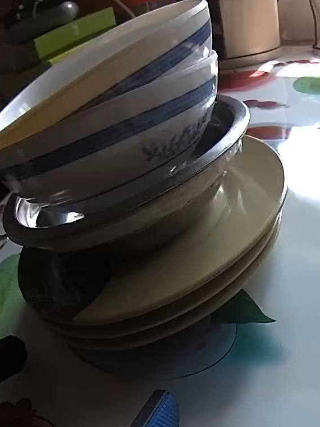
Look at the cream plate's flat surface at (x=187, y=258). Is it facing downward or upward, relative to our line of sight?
upward

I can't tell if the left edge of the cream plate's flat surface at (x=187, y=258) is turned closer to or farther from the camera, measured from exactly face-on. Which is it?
farther from the camera

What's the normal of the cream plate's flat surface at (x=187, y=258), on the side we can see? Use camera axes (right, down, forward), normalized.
[-0.38, -0.82, -0.43]

